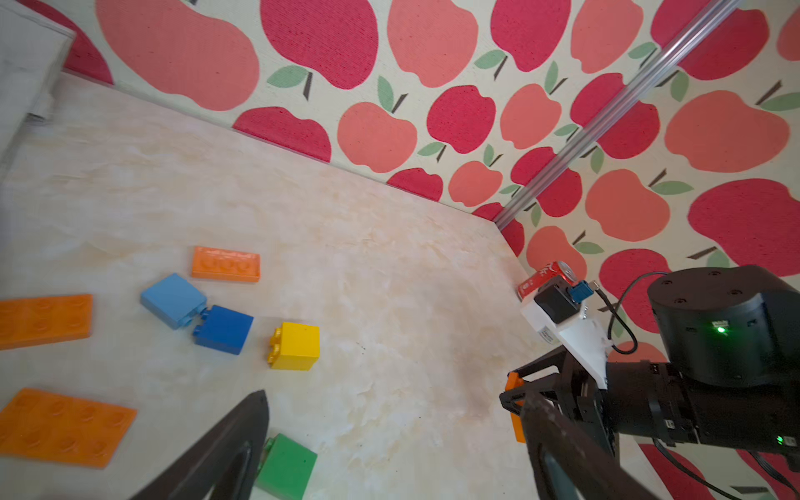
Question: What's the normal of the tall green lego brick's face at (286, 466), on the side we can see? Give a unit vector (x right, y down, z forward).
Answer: [0.55, -0.58, -0.60]

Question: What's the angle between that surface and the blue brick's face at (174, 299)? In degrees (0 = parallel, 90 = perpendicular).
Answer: 3 degrees

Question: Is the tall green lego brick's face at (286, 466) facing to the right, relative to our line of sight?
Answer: Yep

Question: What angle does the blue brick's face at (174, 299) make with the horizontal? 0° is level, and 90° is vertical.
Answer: 1 degree

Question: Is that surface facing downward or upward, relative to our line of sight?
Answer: Up

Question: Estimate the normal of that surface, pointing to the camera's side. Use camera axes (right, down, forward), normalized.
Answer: [0.54, -0.61, -0.57]

